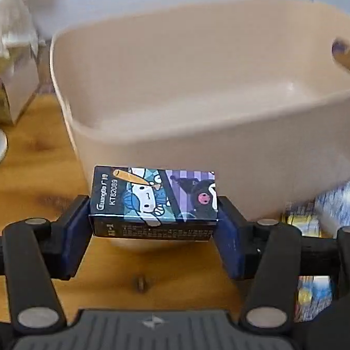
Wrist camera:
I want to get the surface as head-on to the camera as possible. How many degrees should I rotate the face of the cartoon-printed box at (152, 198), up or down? turn it 34 degrees down
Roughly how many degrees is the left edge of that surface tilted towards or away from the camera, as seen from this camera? 2 degrees towards
